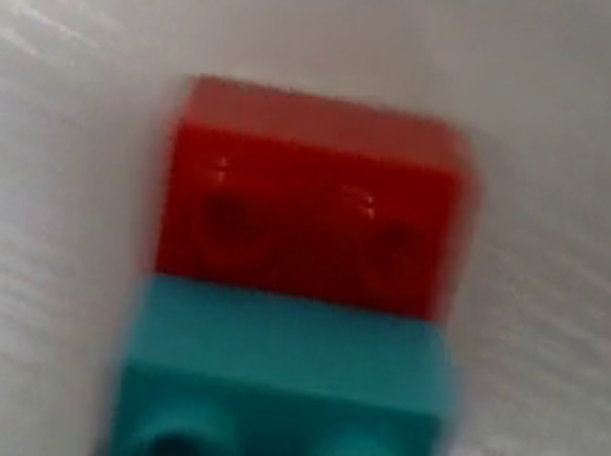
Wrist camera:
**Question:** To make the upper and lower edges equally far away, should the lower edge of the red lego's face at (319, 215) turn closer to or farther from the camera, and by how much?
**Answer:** turn it 19 degrees closer to the camera

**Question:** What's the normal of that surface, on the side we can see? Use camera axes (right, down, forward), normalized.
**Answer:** (-0.01, 0.33, -0.94)

